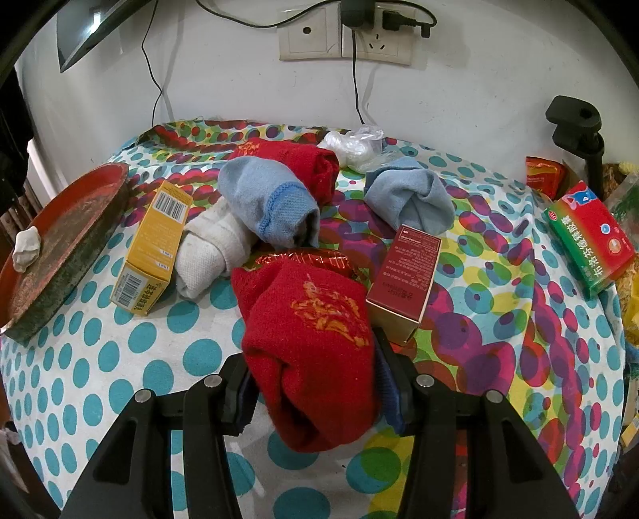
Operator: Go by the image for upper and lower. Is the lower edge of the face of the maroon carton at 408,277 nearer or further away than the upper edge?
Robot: nearer
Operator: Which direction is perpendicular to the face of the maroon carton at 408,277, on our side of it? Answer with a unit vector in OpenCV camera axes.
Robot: x=0.00, y=-0.67, z=-0.74
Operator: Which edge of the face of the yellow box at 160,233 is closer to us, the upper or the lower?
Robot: lower
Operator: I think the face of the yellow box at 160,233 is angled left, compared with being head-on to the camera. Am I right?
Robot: no
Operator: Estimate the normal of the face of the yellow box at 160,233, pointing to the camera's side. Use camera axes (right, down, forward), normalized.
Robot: x=0.77, y=-0.52, z=-0.36
